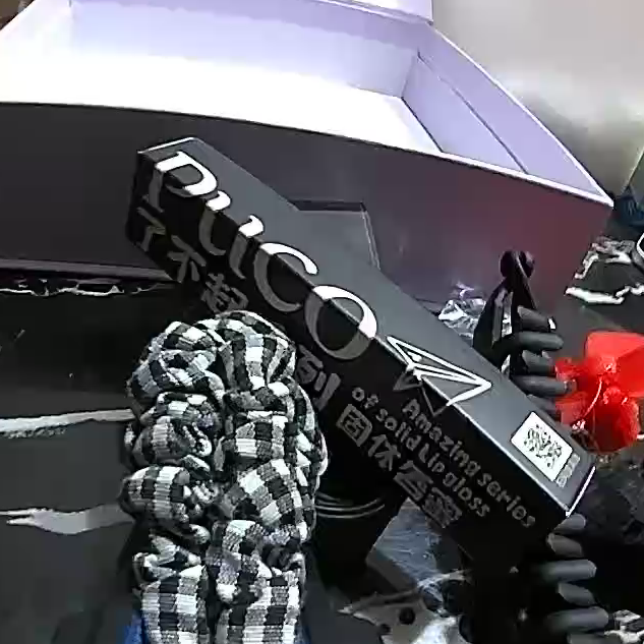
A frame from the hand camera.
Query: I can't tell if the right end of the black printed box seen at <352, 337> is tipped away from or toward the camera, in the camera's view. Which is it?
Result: toward the camera
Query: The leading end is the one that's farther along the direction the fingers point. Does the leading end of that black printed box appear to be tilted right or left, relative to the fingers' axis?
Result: left
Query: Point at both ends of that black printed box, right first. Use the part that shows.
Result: <548, 535> and <141, 153>
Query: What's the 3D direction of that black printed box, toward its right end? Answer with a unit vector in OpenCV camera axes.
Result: (0.71, 0.66, -0.24)
